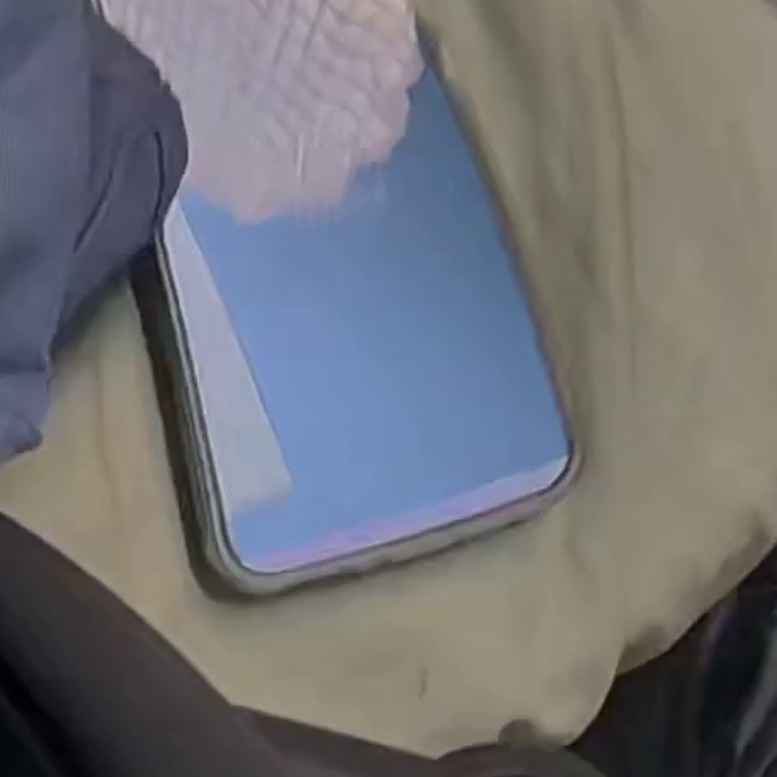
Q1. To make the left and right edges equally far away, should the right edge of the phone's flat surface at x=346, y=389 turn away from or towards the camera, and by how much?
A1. turn it 18° towards the camera

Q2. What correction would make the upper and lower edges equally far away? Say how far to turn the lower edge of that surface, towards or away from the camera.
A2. turn it 15° away from the camera

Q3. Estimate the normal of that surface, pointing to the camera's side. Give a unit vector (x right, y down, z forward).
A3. x=0.34, y=-0.24, z=-0.91

